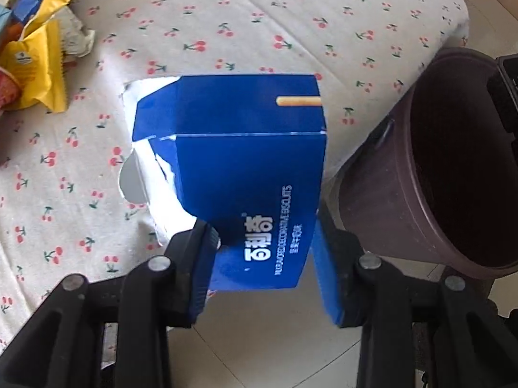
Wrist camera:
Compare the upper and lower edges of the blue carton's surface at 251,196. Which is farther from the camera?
the lower edge
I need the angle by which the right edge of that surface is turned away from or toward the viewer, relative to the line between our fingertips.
away from the viewer by 2°
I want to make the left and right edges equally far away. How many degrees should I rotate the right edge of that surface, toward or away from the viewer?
0°
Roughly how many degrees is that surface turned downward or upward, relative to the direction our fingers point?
downward by 13°
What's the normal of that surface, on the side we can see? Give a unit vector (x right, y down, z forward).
[0.02, 0.64, -0.77]
